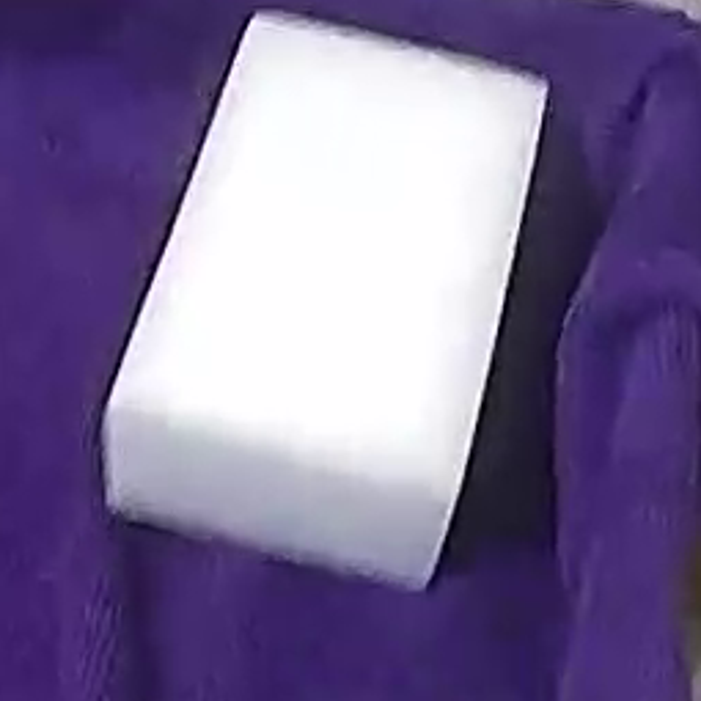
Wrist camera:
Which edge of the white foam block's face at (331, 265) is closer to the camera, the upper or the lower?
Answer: Lower.
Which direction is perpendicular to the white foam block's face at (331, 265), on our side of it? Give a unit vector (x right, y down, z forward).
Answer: (0.08, -0.55, -0.83)
